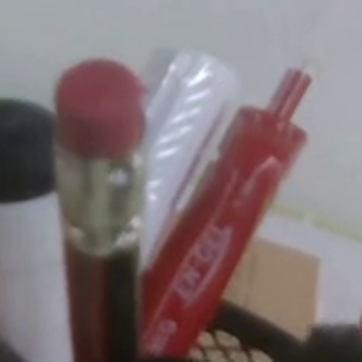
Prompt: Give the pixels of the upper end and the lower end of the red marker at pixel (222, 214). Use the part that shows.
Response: (297, 69) and (151, 354)

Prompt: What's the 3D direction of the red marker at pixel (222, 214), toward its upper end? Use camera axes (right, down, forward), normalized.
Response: x=0.42, y=-0.88, z=0.23

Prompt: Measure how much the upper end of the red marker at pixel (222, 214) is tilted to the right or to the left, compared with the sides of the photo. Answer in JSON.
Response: {"direction": "right", "degrees": 27}

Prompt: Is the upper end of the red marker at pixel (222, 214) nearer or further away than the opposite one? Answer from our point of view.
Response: Further away.

